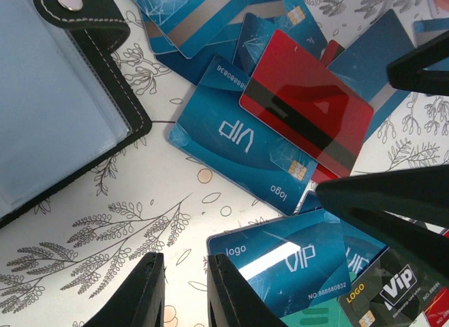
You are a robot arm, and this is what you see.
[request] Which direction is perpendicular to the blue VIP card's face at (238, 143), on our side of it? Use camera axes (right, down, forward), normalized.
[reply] (0.42, 0.01, -0.91)
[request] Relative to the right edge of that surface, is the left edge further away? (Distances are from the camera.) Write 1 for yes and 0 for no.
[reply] 0
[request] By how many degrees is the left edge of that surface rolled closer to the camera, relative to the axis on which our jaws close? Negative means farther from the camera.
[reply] 18
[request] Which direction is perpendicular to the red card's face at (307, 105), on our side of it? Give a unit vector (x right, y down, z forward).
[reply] (0.46, -0.05, -0.89)
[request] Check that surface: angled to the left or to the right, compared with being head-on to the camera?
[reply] Right.
